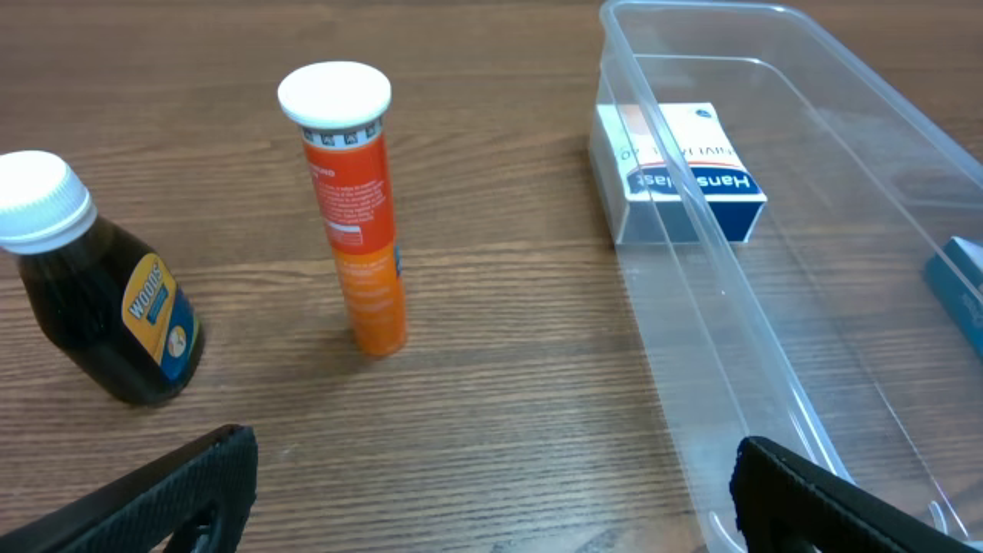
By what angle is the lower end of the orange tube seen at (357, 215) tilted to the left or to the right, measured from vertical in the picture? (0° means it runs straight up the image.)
Right by 11°
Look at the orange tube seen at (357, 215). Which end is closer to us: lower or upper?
Upper
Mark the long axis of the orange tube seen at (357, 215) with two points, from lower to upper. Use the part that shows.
(385, 354) and (327, 62)
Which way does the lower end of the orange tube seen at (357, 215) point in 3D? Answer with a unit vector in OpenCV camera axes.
x=-0.06, y=0.63, z=0.77
